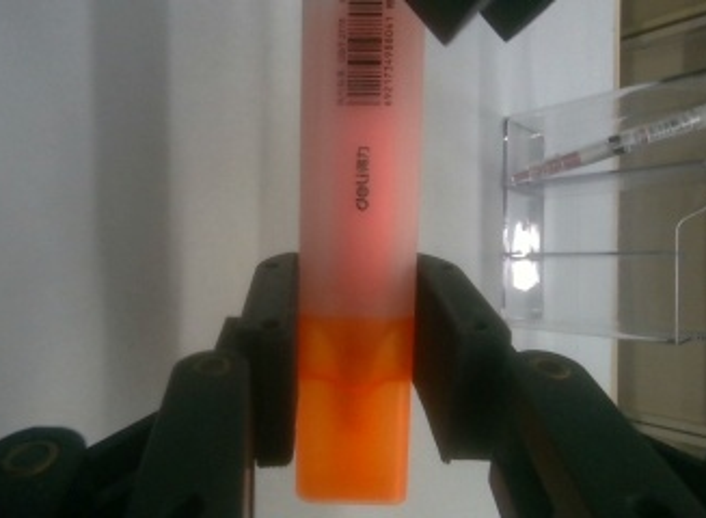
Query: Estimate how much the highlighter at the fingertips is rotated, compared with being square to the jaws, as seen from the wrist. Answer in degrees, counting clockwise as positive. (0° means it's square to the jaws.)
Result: 2
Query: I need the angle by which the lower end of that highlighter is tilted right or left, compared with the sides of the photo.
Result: 3 degrees left
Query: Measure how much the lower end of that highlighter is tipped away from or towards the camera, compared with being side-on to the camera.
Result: 4 degrees away
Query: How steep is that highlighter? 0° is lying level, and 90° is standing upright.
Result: 4 degrees
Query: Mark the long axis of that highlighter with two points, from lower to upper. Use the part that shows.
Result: (344, 504) and (370, 0)
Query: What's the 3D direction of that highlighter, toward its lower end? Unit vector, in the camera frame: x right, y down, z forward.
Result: [-0.05, 1.00, 0.06]
